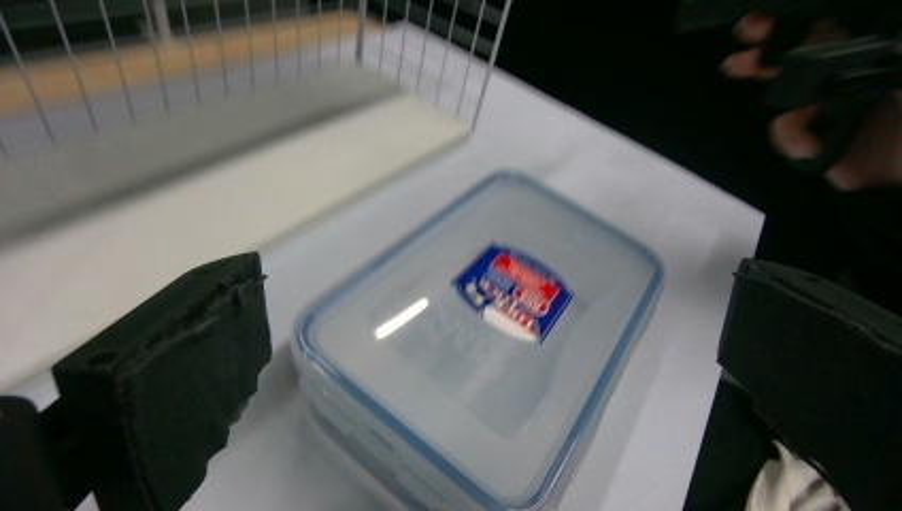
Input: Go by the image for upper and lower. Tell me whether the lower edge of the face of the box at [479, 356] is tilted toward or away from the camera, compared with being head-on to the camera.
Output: Toward the camera
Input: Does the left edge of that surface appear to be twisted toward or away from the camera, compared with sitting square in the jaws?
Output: Toward the camera
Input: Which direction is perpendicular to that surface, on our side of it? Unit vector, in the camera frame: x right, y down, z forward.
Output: x=0.22, y=-0.67, z=-0.71
